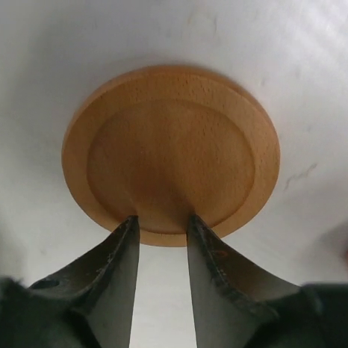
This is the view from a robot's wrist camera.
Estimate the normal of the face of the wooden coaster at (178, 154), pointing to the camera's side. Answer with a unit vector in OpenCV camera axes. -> [-0.06, 0.58, -0.81]
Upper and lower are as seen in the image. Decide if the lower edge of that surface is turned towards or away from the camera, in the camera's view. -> away from the camera
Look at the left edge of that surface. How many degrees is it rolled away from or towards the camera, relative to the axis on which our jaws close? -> away from the camera by 5 deg
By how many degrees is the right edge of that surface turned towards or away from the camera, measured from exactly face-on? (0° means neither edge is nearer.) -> towards the camera by 3 deg
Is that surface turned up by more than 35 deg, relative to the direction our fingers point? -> no
